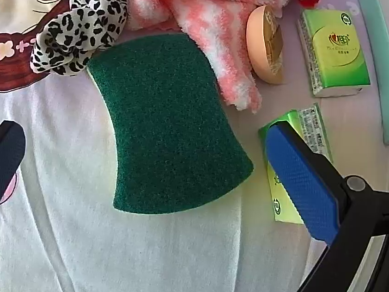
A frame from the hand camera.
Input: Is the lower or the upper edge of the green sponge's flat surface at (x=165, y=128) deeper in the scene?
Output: The upper edge
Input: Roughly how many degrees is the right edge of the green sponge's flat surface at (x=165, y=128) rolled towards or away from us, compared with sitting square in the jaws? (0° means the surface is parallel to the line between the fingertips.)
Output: Away from us by 1°
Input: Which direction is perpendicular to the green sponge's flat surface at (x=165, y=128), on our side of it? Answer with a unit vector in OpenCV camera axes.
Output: [0.21, -0.10, -0.97]
